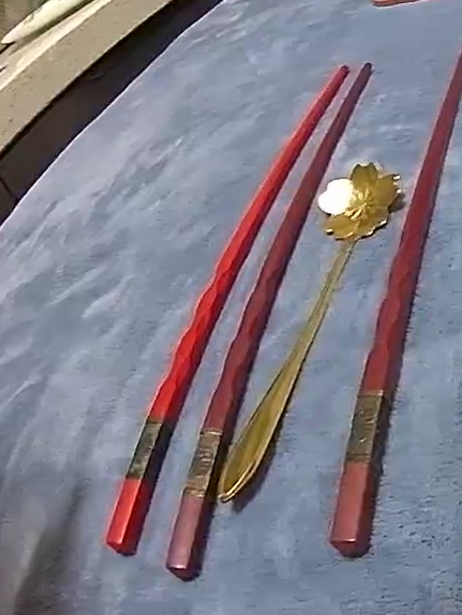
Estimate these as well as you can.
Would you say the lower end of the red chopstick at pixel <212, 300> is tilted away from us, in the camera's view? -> No
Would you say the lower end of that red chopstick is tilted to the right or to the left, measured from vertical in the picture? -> Left
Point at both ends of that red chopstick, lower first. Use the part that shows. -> <117, 552> and <344, 65>
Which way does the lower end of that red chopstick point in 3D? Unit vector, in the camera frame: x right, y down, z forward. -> [-0.33, 0.74, -0.58]
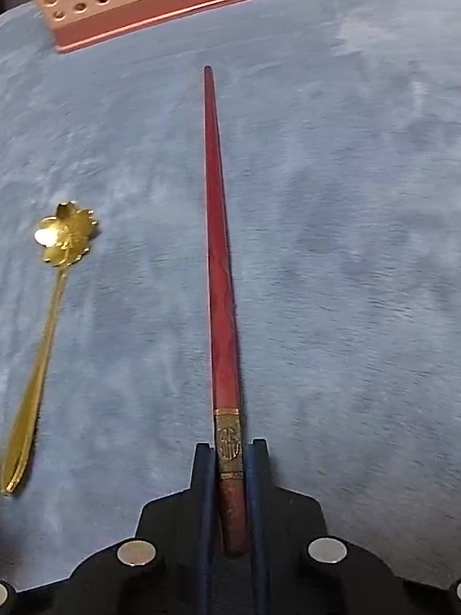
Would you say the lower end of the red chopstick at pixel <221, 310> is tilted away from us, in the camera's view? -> No
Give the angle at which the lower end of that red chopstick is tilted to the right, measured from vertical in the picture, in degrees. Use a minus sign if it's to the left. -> 3
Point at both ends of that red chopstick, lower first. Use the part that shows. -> <237, 554> and <208, 66>
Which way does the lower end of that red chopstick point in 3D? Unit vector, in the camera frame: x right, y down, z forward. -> [0.06, 0.82, -0.58]
